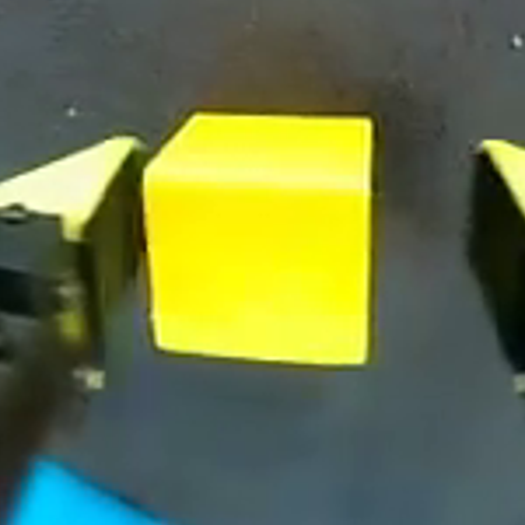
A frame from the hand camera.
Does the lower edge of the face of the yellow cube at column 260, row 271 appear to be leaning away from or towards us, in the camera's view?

away

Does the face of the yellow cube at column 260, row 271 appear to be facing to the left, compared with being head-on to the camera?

yes

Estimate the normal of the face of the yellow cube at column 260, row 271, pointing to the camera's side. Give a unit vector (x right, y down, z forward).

(-0.14, 0.45, -0.88)

